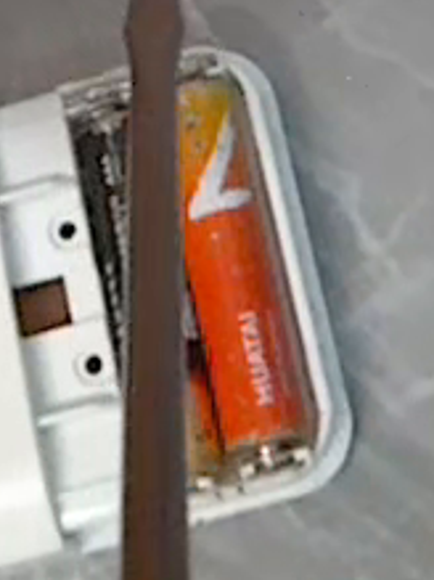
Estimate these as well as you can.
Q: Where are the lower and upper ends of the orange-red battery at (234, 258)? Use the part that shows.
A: (265, 446) and (204, 77)
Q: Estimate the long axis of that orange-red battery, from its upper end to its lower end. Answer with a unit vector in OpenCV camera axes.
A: x=0.16, y=0.95, z=-0.28
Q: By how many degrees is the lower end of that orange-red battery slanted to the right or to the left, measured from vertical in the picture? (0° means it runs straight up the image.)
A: right by 9°
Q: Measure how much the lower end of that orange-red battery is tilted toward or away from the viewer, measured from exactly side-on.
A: toward by 17°
